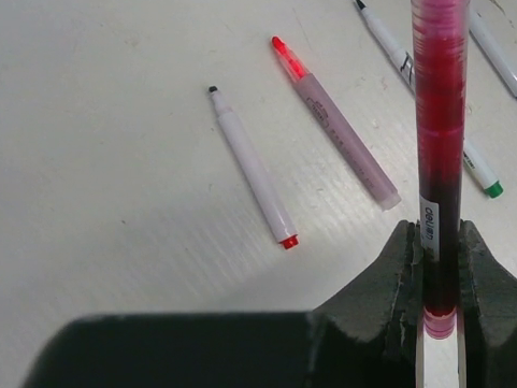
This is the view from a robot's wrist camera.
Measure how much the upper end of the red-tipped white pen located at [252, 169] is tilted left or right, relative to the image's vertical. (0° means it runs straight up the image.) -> 27° left
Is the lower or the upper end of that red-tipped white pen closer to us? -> lower
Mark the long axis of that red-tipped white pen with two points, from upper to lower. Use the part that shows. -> [211, 86] and [292, 247]
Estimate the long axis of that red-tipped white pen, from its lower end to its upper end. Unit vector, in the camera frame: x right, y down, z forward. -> (-0.43, -0.90, 0.10)
